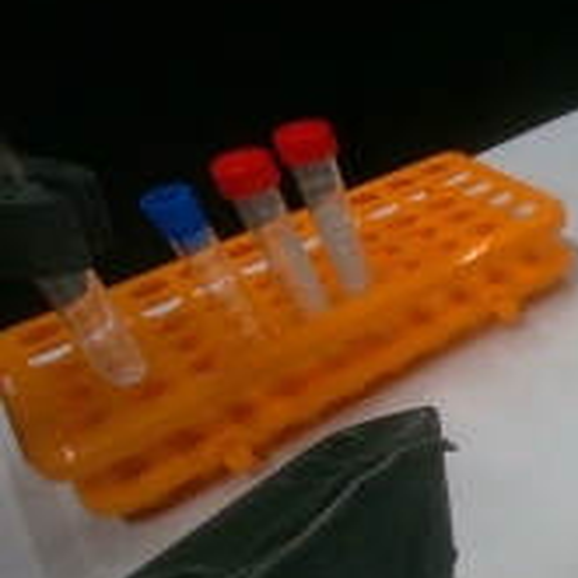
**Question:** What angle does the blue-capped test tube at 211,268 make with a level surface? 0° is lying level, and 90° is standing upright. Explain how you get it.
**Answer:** Ends: upper 159,187; lower 259,342
Axis, lower to upper (right, down, forward): x=-0.31, y=-0.69, z=-0.66
Up: x=-0.39, y=-0.81, z=-0.43
Result: 74°

